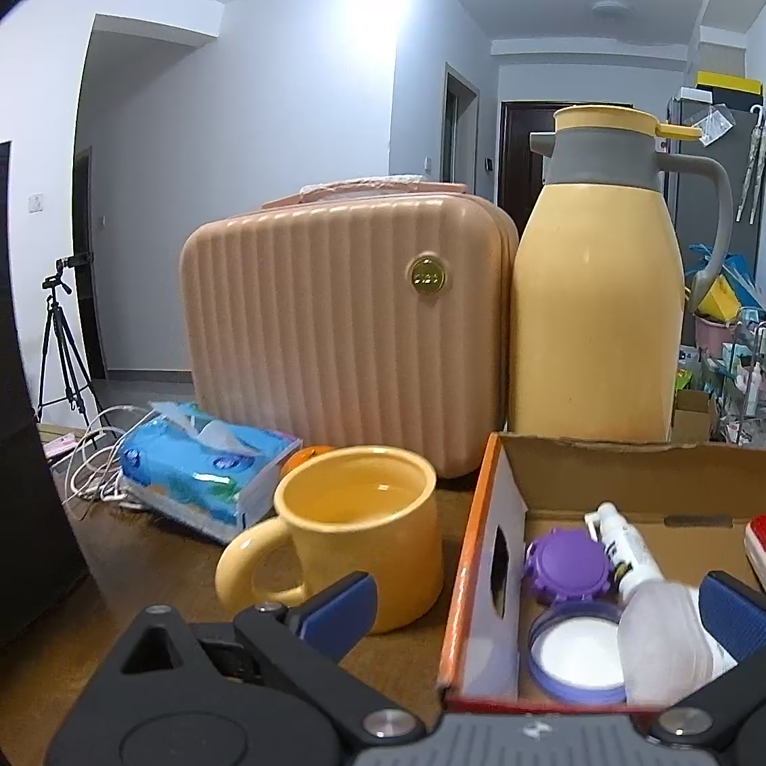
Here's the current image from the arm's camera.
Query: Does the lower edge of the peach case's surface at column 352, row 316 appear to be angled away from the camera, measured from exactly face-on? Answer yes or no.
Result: Yes.
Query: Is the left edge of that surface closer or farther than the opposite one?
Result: Farther.
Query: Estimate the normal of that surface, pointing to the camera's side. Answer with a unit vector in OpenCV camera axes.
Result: x=-0.38, y=0.30, z=-0.88
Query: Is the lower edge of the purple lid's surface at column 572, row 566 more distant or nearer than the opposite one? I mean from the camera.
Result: Nearer.
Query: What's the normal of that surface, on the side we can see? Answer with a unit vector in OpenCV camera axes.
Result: x=-0.05, y=-0.74, z=-0.67
